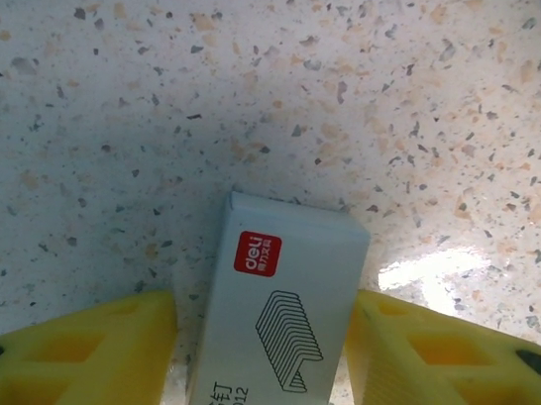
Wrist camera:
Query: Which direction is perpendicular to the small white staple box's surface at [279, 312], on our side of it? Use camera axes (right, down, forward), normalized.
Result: (0.11, 0.23, -0.97)
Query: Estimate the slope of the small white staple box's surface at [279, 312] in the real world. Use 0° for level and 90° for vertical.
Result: 2 deg
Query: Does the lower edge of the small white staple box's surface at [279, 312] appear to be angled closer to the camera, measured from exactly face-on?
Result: No
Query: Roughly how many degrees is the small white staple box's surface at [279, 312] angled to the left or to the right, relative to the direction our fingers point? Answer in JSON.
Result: {"direction": "right", "degrees": 5}
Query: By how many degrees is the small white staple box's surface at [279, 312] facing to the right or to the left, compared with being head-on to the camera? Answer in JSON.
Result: {"direction": "right", "degrees": 8}
